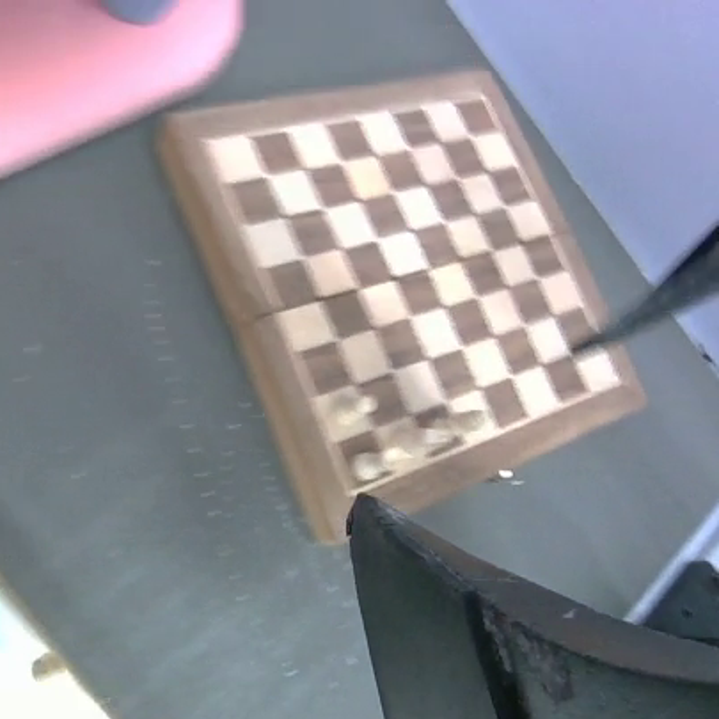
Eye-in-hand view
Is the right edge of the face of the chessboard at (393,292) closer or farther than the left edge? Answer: Farther.
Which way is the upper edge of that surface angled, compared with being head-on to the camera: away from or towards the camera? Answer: Away.
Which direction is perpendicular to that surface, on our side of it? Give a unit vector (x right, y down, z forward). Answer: x=0.54, y=-0.32, z=-0.78
